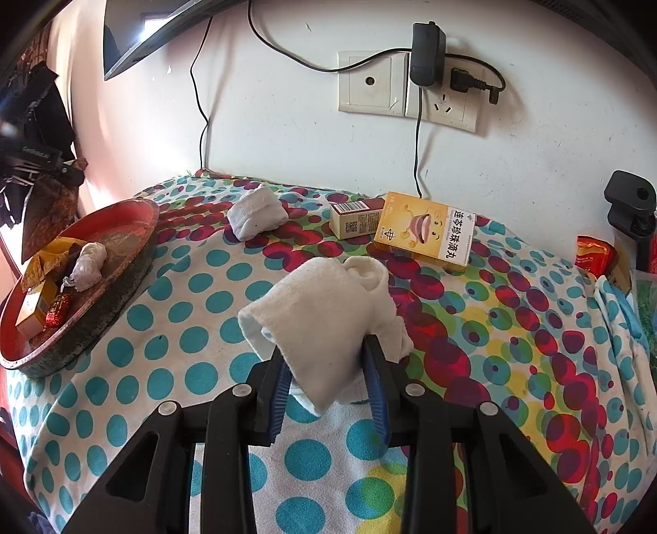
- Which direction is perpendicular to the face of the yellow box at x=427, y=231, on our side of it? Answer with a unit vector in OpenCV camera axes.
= [-0.29, -0.16, -0.94]
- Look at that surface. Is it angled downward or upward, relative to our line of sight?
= Up.
